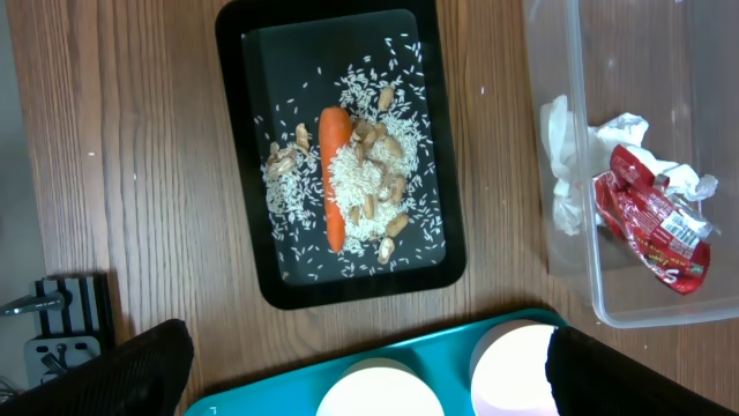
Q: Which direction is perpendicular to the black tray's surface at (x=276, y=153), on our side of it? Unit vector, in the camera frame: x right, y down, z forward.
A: (0.02, 0.10, -0.99)
